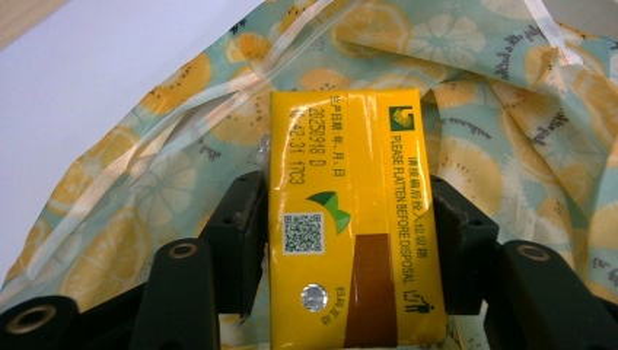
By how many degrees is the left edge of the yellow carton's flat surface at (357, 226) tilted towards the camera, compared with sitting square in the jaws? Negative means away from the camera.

0

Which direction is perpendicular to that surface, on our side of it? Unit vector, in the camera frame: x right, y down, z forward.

(0.00, -0.25, -0.97)

